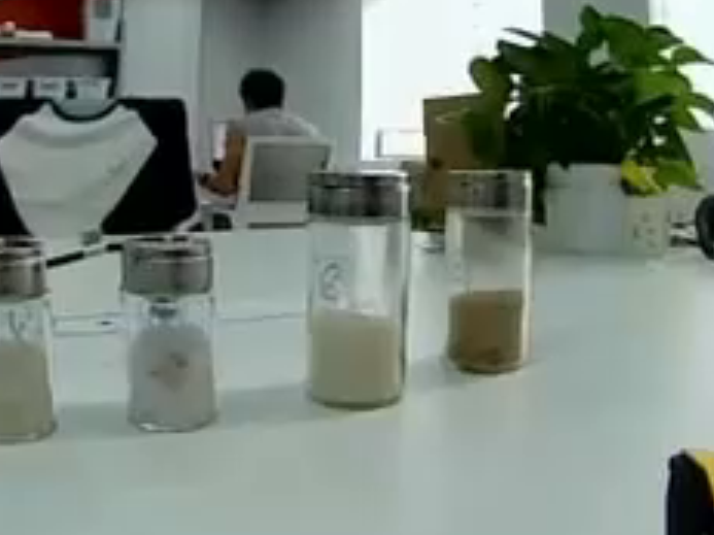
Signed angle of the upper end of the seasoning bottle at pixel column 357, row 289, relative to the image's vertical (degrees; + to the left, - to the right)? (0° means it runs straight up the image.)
-1
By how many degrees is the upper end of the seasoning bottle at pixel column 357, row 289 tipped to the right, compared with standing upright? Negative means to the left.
0
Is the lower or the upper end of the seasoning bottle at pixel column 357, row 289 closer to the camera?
The upper end.
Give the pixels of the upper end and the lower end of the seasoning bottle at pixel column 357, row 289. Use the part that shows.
column 359, row 171 and column 354, row 407
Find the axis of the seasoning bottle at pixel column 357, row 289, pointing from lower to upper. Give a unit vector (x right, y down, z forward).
(0.02, -0.99, -0.16)
